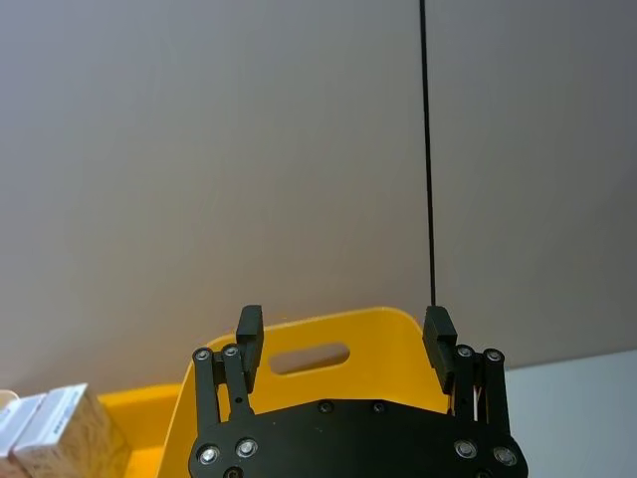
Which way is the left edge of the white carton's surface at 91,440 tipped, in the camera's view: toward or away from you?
Toward.
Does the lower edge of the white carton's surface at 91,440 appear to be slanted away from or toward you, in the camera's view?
Toward.
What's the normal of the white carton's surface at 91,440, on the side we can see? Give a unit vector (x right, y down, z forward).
x=0.98, y=-0.20, z=0.02
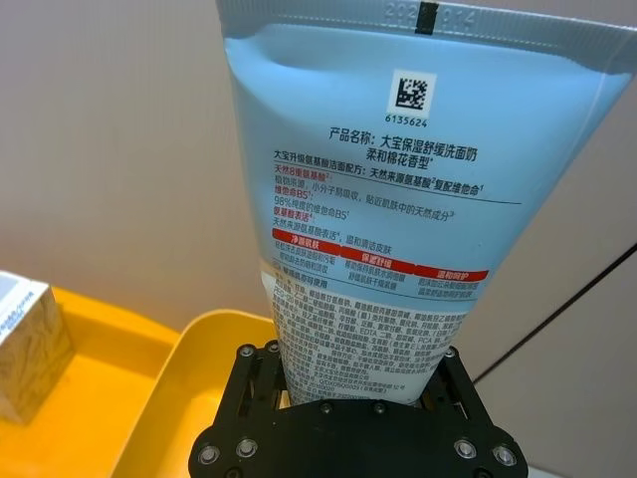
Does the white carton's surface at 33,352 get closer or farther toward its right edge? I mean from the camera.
Farther.
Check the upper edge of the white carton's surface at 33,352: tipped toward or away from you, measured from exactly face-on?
Toward.
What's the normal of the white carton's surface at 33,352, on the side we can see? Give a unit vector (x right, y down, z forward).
x=0.96, y=0.27, z=0.08
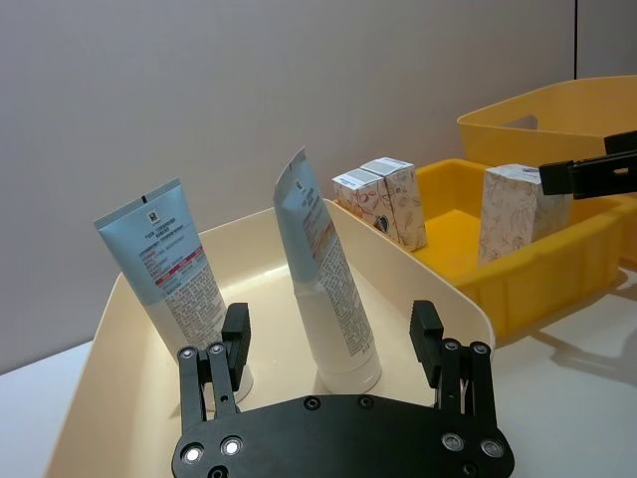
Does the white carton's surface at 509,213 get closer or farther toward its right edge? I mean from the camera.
Closer.
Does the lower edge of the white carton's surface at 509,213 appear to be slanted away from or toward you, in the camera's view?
Away.
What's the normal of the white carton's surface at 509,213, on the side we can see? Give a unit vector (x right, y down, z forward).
x=-0.95, y=0.25, z=-0.21
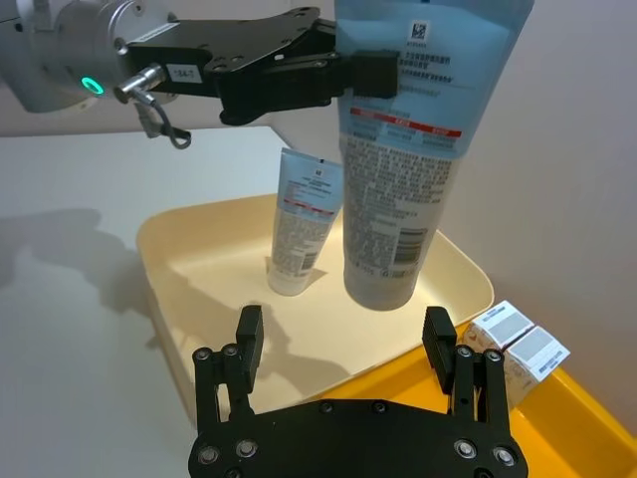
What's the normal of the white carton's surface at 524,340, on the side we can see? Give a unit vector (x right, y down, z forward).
x=0.18, y=-0.78, z=-0.60
